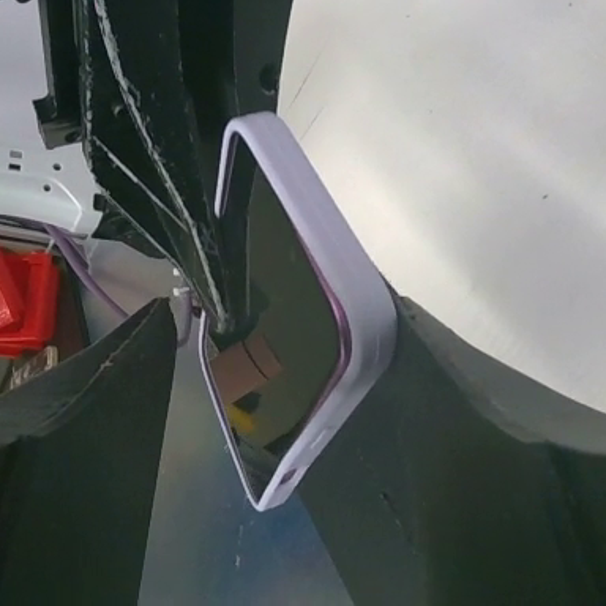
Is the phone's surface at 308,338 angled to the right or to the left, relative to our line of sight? left
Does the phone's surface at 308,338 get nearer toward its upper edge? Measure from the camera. yes
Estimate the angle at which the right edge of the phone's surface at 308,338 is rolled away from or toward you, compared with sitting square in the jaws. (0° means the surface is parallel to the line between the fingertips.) 63° toward
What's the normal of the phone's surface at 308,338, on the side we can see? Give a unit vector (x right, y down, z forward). [-0.88, 0.25, -0.40]
